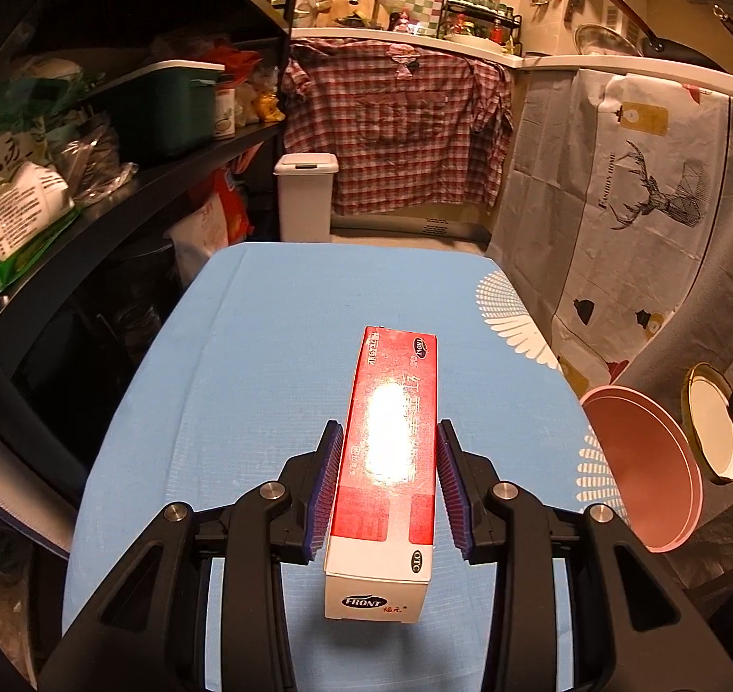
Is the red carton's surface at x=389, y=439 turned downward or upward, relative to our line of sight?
upward

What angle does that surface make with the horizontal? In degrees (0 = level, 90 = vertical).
6 deg

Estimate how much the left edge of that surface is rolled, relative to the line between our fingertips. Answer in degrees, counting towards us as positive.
5

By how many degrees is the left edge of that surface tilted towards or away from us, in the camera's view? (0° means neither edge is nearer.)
towards us by 7 deg

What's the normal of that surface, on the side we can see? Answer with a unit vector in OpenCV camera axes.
x=0.05, y=-0.65, z=-0.75

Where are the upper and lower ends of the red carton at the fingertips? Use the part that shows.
x=401, y=329 and x=372, y=623

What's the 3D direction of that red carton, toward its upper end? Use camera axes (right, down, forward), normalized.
x=0.13, y=-0.73, z=0.67

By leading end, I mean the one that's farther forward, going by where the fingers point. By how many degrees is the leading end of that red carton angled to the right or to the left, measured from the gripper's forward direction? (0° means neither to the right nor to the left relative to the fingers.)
to the right by 6 deg

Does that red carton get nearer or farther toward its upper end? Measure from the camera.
farther

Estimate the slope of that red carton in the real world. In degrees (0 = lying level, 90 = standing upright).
5 deg

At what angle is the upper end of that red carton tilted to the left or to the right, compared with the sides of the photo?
to the right by 6 deg

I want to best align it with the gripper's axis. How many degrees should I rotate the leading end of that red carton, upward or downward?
turn it downward by 32 deg

